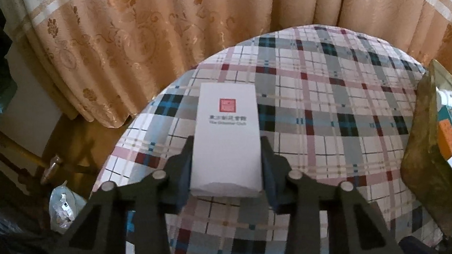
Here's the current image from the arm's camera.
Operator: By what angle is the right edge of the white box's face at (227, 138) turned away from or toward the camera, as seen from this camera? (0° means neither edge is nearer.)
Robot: away from the camera by 5 degrees
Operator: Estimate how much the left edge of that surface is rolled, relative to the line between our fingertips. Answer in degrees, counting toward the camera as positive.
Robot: 3
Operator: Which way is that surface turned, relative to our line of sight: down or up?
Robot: up
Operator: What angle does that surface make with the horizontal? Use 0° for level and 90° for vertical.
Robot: 5 degrees
